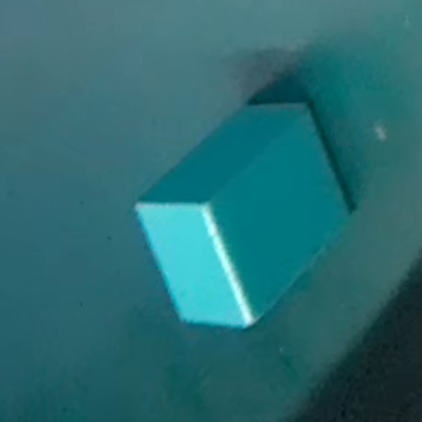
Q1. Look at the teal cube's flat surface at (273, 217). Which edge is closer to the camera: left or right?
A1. The left edge.

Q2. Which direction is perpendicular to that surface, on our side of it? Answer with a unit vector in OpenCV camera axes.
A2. [0.48, 0.12, -0.87]

